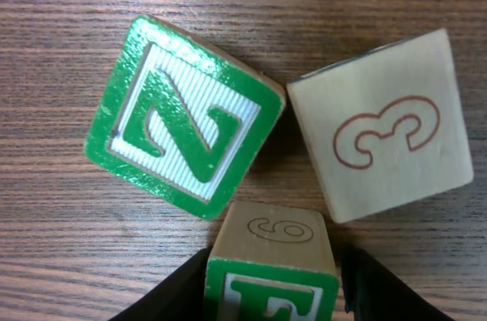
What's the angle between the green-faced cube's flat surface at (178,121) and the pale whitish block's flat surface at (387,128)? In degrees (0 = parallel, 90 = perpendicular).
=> 1°.
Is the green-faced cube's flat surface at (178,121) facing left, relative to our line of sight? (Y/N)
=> Y
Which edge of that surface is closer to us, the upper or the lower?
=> Upper.
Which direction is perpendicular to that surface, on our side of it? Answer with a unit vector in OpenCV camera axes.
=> [-0.16, 0.29, -0.95]
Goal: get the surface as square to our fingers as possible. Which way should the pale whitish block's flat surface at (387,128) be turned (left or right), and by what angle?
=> Turn it right by 2°.
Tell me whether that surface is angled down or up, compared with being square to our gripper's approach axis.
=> Up.
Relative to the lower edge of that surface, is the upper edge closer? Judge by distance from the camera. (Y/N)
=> Y
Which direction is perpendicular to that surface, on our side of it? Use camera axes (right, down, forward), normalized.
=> [-0.17, 0.29, -0.94]
